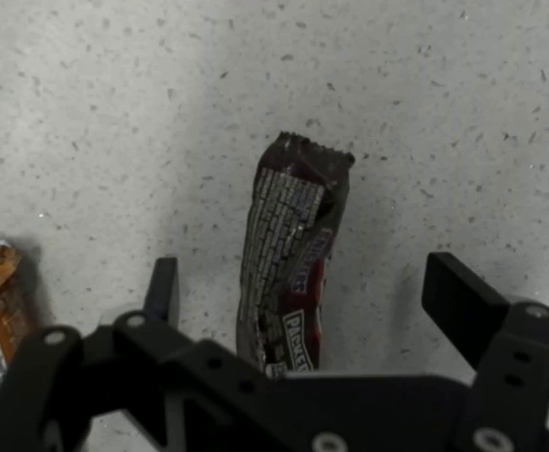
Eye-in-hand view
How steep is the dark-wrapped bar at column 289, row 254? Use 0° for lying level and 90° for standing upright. 2°
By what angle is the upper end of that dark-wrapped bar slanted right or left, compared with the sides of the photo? 8° right
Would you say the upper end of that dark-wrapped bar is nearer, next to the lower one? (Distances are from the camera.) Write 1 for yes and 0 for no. 1
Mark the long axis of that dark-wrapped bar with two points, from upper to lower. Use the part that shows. column 306, row 134 and column 272, row 376
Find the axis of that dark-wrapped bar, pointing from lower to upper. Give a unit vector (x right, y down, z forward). [0.12, -0.95, -0.27]
